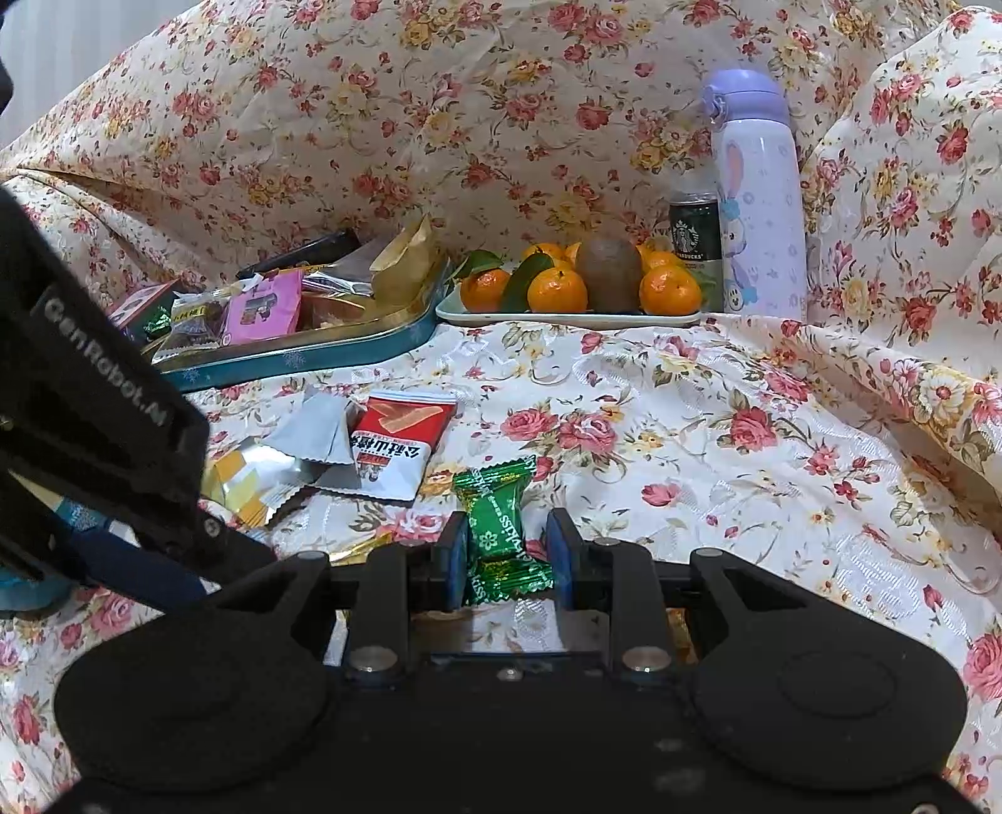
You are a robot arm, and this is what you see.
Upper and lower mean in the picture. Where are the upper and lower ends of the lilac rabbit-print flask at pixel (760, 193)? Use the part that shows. (738, 68) and (769, 320)
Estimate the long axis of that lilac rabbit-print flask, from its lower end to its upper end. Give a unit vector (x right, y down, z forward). x=-0.12, y=-0.95, z=-0.28
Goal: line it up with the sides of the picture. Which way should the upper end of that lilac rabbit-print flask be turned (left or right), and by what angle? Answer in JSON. {"turn": "right", "degrees": 7}
